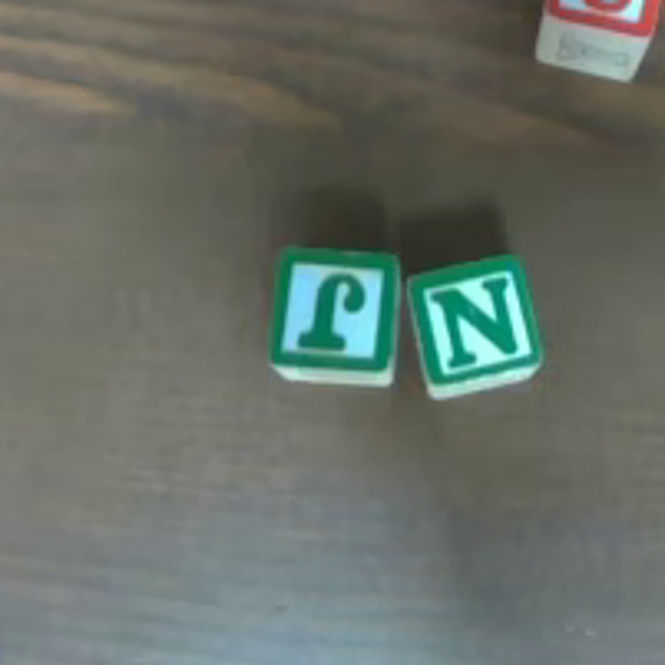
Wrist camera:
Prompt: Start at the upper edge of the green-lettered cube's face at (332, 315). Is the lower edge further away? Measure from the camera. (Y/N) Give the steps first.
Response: Normal (right, down, forward): [-0.10, -0.17, -0.98]
Result: N

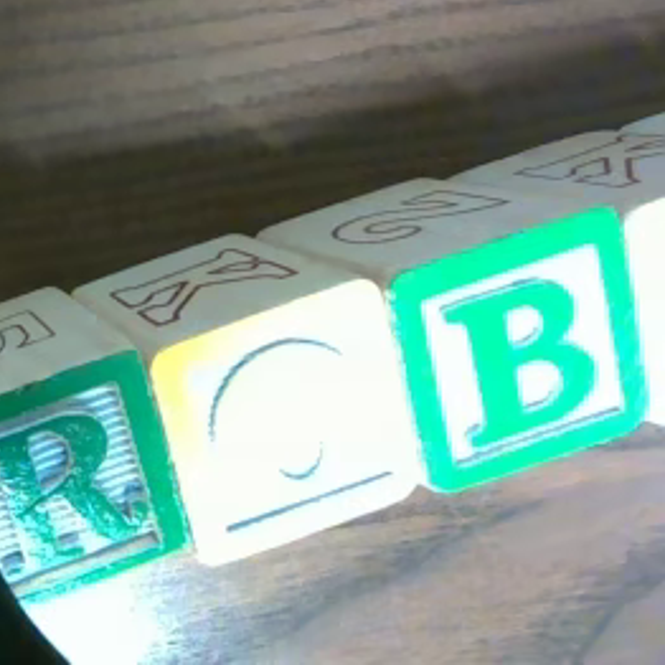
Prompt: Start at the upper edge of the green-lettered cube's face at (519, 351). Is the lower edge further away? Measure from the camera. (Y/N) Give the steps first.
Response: Normal (right, down, forward): [0.55, 0.25, -0.80]
Result: Y

